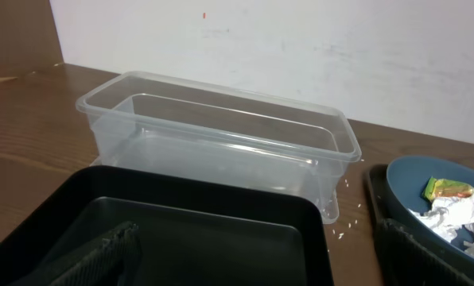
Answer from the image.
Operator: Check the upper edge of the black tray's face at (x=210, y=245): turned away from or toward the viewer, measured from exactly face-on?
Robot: away
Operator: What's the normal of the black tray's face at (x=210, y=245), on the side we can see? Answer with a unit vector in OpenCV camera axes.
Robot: [0.12, -0.83, -0.55]
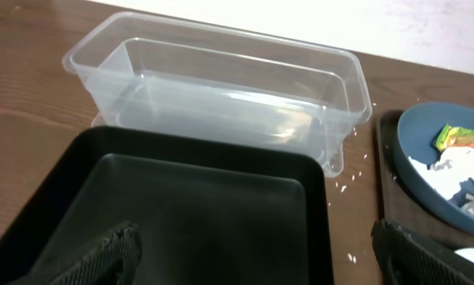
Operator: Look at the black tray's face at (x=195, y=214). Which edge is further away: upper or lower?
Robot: upper
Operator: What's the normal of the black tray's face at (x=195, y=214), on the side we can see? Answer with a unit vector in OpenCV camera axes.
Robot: [0.06, -0.65, -0.76]
